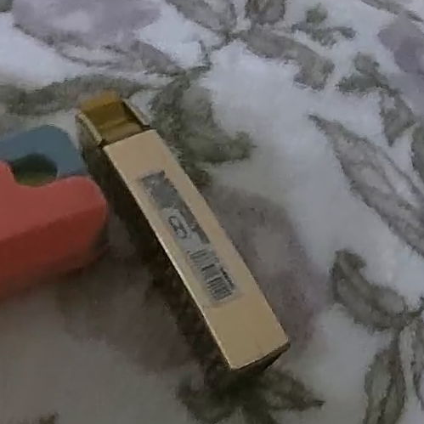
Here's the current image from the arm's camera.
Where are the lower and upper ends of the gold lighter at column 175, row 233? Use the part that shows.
column 254, row 372 and column 87, row 100
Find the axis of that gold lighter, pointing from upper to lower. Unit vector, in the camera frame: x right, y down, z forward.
[0.50, 0.78, -0.38]
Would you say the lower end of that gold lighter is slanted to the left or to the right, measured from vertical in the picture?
right
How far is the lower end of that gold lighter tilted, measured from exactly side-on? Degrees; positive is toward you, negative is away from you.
25
